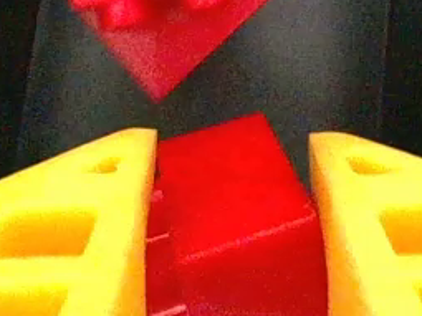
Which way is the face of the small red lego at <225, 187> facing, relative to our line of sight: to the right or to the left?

left

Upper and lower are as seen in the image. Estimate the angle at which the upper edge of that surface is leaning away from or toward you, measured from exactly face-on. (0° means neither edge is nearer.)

away by 58°

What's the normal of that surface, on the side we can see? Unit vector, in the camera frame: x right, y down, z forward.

x=-0.16, y=-0.86, z=-0.49

